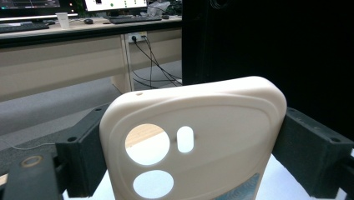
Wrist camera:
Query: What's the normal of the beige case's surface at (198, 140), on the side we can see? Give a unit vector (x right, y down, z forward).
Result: (0.14, 0.36, -0.92)
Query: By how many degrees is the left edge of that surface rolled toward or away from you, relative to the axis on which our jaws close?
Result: Toward by 8 degrees.
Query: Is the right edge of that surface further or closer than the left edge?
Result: Further.
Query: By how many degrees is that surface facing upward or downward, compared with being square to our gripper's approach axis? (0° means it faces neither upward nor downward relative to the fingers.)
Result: Down by 4 degrees.
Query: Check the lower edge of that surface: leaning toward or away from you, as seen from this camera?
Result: Away.
